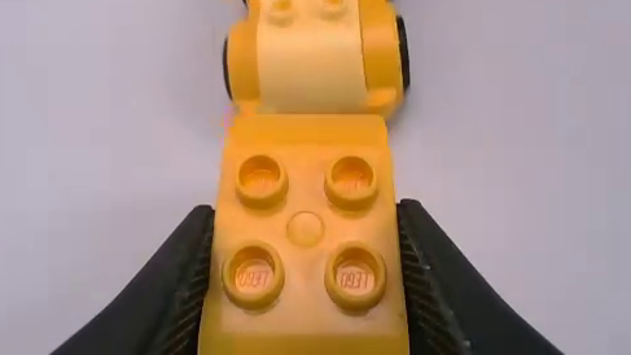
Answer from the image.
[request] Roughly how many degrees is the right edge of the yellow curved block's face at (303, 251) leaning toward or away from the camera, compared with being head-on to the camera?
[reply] 1° toward
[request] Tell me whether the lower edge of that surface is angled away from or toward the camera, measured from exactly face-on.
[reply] toward
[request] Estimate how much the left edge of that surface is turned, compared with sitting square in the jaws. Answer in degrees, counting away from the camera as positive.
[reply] 1
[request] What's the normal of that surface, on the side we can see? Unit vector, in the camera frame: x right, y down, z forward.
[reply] (-0.01, -0.42, -0.91)
